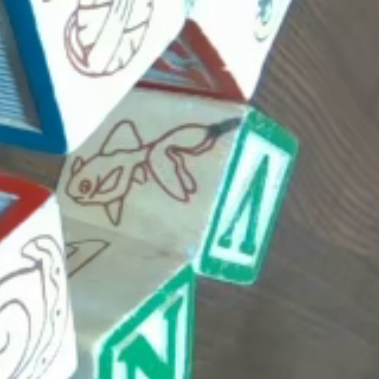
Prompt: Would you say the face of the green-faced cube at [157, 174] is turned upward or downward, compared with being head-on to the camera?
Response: Upward

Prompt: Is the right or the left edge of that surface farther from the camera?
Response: The left edge

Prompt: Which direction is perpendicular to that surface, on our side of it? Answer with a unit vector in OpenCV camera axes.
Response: x=-0.37, y=-0.17, z=-0.91

